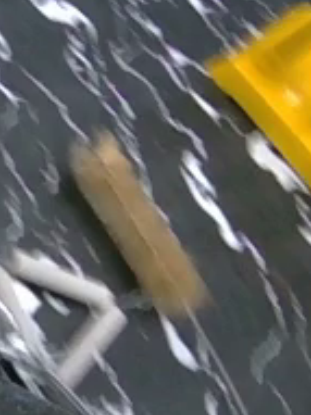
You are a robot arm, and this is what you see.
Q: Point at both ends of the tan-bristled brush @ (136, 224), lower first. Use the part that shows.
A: (190, 311) and (84, 141)
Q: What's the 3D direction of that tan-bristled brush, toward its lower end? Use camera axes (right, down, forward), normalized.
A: (0.50, 0.87, 0.04)
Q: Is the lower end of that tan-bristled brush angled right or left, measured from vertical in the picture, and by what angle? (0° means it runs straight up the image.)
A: Right by 32°
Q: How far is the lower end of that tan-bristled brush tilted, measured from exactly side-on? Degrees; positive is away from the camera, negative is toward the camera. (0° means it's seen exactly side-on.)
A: 3
